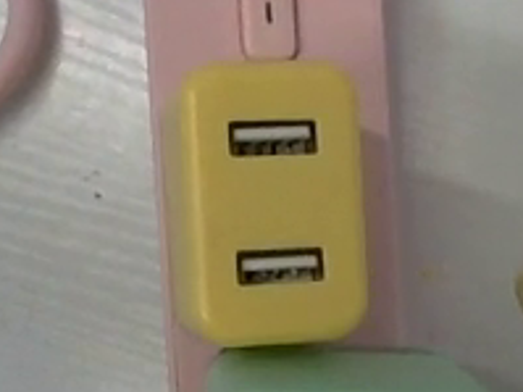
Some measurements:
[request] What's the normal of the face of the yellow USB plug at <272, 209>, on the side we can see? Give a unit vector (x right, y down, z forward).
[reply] [0.04, -0.06, -1.00]
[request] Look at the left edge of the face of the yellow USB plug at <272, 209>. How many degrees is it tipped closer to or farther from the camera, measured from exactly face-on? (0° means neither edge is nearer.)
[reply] closer by 3 deg
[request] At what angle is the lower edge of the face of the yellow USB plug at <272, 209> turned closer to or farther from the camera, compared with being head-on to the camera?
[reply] closer by 3 deg
